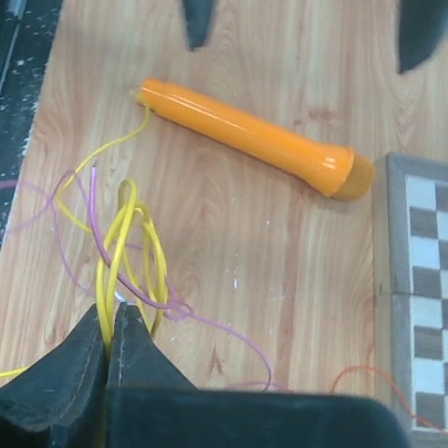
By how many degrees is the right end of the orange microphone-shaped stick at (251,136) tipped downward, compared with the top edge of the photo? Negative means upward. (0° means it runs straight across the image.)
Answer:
23
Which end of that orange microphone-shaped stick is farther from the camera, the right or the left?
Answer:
right
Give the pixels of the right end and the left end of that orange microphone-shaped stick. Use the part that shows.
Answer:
(369,187) and (140,88)
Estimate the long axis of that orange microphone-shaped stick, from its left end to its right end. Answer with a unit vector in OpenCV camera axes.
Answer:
x=0.90, y=0.39, z=0.17
